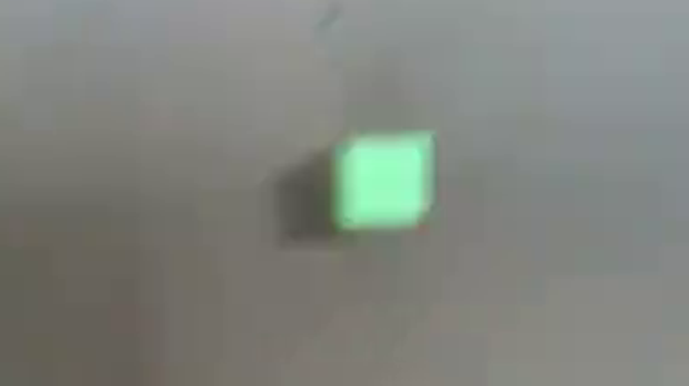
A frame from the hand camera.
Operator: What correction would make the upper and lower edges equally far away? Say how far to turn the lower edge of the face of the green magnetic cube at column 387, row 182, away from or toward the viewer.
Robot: Turn it toward the viewer by 3 deg
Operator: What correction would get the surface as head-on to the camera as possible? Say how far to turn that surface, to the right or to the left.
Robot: Turn it to the left by 13 deg
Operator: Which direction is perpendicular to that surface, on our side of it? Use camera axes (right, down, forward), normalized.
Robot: x=0.16, y=0.06, z=-0.98
